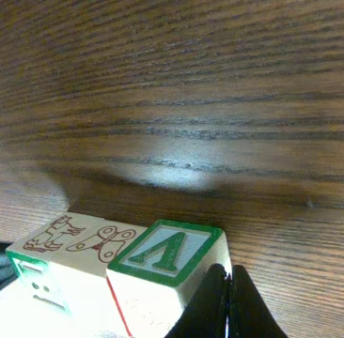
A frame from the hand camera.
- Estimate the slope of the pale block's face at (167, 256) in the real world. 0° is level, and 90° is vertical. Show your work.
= Normal (right, down, forward): x=-0.18, y=-0.91, z=-0.37
Up: x=-0.57, y=0.40, z=-0.72
Result: 90 degrees.
